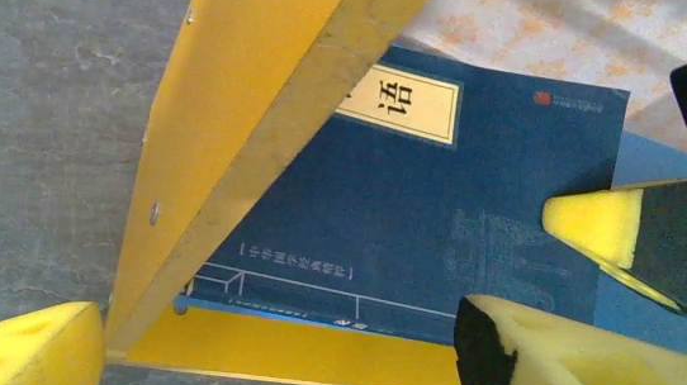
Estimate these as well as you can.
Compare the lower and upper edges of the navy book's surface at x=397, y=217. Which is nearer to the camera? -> Lower
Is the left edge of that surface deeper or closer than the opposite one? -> Closer
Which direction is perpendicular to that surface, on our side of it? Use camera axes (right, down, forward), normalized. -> (0.36, -0.20, -0.91)
